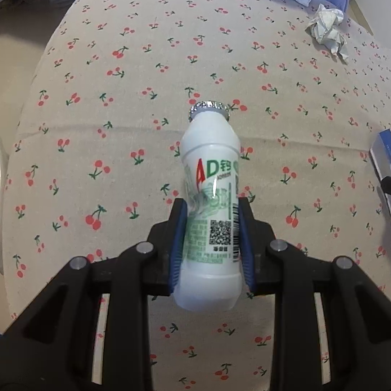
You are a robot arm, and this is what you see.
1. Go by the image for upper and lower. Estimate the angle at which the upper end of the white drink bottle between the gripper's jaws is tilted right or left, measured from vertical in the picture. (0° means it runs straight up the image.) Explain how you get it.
Ends: upper (209, 101); lower (212, 311)
Result: Left by 1°
